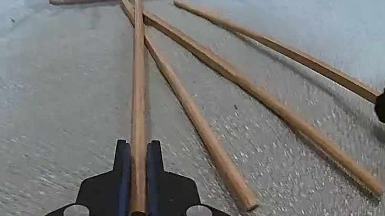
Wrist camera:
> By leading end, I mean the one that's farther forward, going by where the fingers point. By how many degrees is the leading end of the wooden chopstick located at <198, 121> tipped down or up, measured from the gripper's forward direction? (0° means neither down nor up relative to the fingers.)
17 degrees up.
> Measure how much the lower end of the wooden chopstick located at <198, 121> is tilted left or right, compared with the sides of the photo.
31 degrees right.
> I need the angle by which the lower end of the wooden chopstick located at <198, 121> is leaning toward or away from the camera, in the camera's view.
47 degrees toward.
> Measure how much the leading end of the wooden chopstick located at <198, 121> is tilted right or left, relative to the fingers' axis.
15 degrees left.
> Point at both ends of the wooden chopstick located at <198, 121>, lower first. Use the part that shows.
<251, 210> and <143, 33>
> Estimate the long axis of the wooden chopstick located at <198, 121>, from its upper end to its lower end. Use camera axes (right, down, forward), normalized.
(0.38, 0.61, -0.70)
